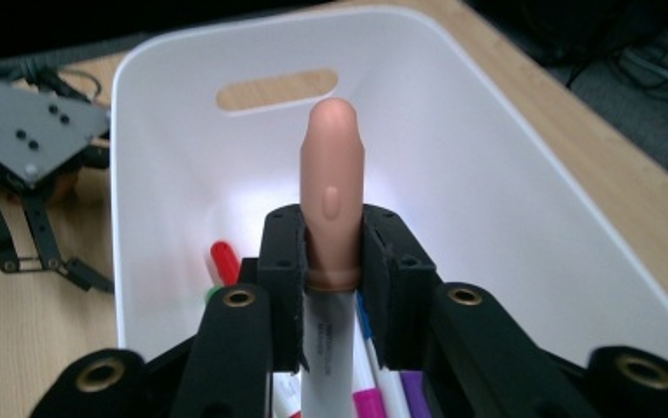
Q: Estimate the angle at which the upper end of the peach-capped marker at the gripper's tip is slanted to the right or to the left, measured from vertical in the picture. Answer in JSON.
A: {"direction": "right", "degrees": 1}
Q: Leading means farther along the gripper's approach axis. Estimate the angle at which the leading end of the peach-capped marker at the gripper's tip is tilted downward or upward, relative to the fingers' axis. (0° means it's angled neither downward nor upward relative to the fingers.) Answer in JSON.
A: {"direction": "up", "degrees": 74}
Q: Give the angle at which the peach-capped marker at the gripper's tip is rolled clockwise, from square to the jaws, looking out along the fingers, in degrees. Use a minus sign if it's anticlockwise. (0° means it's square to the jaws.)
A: 1
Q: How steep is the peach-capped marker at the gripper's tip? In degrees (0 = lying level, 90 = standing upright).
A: 33°
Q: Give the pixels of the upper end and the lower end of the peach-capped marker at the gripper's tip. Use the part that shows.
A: [338, 98] and [333, 290]
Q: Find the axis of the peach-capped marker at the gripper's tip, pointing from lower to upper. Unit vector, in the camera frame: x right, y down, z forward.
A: [0.02, -1.00, -0.02]
